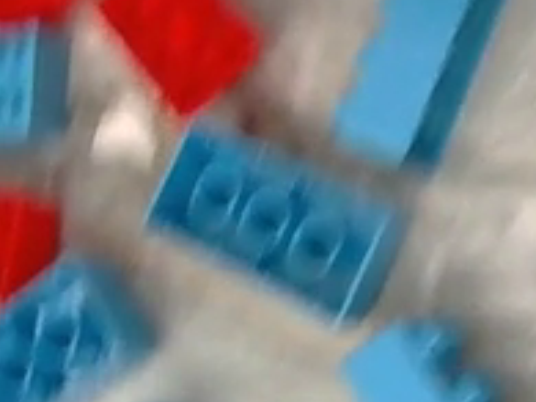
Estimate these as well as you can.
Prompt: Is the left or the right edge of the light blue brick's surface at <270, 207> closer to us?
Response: right

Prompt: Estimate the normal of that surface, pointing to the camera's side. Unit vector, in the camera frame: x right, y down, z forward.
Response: [-0.44, -0.08, -0.90]

